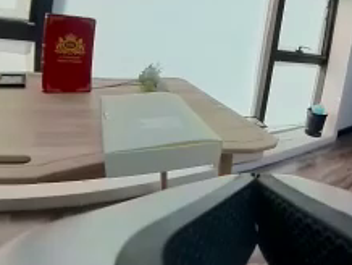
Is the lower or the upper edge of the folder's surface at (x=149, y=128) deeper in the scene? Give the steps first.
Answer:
Normal (right, down, forward): x=0.07, y=-0.88, z=-0.46
Result: Upper
